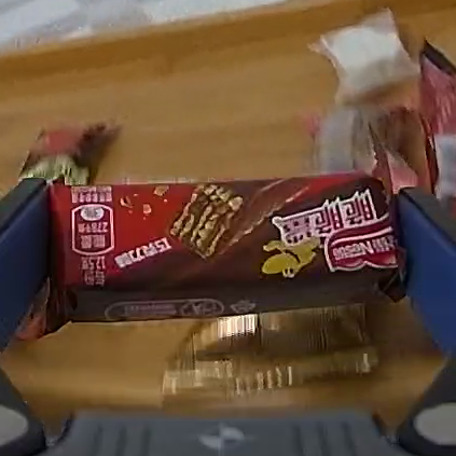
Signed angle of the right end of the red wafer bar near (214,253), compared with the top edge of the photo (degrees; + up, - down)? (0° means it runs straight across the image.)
4

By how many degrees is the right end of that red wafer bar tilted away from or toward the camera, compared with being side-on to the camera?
8° away

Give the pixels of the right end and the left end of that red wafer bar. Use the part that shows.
(400,237) and (27,261)

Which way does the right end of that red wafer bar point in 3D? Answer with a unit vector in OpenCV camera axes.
(0.99, -0.06, 0.15)

